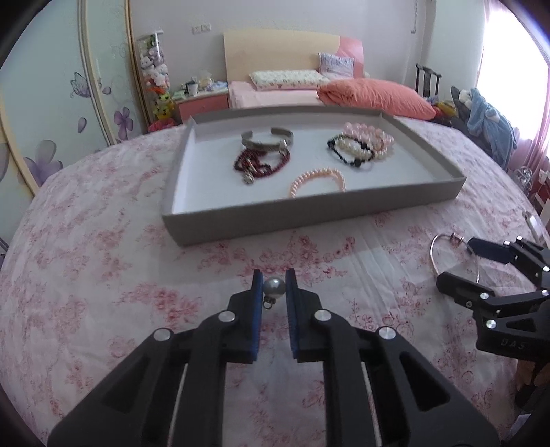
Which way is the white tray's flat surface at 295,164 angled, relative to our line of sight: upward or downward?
up
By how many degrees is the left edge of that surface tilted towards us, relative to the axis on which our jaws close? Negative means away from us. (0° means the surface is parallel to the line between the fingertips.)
-1
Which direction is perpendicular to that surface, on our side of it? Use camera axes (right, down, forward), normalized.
[0.01, -0.63, -0.77]
